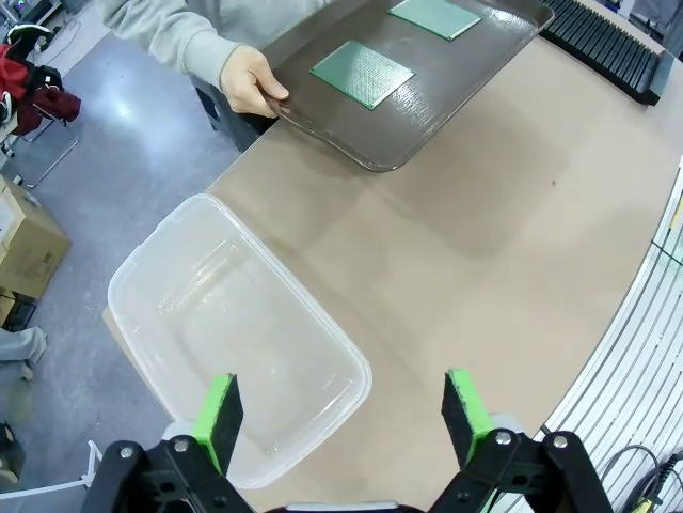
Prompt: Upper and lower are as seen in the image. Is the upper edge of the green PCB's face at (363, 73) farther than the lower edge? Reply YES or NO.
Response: YES

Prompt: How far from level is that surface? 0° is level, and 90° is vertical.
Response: 6 deg

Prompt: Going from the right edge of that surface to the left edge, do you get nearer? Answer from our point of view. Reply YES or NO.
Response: NO

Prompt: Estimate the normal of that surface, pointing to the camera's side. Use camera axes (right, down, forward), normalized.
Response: [-0.24, -0.31, -0.92]

